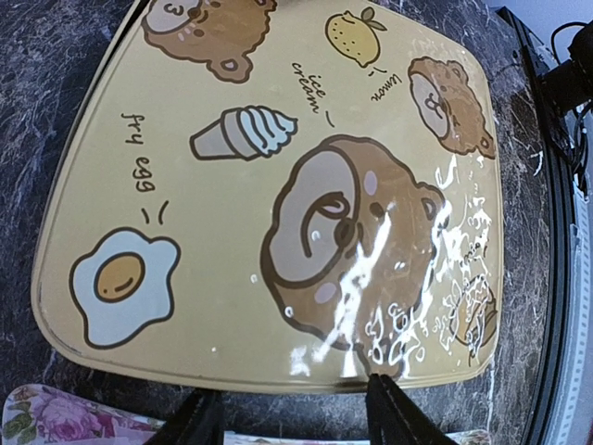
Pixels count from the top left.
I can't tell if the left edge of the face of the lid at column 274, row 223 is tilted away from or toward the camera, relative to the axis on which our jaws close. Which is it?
toward
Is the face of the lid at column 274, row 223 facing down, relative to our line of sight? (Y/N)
N
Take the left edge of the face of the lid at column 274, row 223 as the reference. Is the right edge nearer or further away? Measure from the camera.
further away
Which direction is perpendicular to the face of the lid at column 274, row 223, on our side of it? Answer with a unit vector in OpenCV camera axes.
(0.36, -0.23, -0.90)
